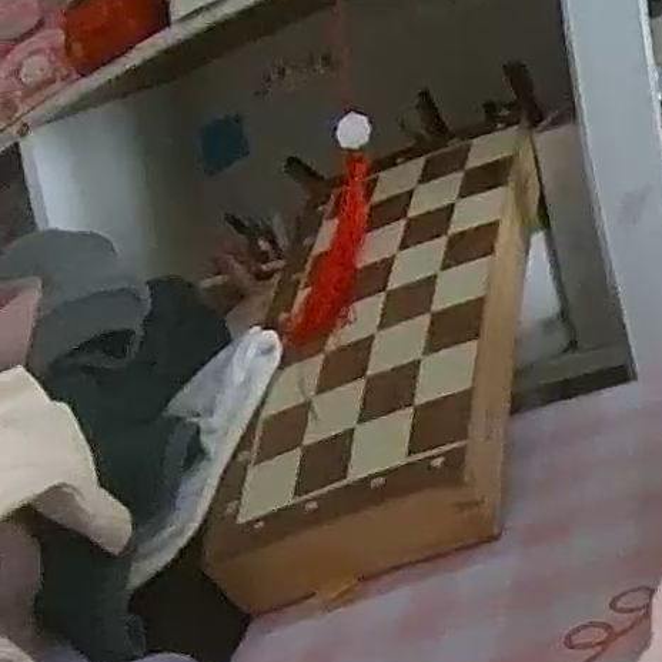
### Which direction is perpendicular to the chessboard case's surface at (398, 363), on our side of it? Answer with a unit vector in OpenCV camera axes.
(-0.46, -0.70, -0.54)

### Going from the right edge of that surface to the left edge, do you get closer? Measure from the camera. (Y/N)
N

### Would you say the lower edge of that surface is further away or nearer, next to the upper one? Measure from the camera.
Nearer

